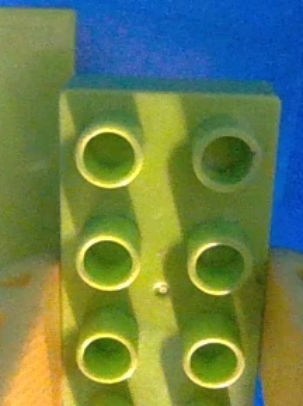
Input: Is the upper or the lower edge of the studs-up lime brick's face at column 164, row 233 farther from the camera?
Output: lower
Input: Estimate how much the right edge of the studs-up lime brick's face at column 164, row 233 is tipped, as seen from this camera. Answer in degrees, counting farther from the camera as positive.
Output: 2
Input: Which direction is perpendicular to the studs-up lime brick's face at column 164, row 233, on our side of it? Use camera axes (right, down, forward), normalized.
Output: [0.02, 0.37, -0.93]
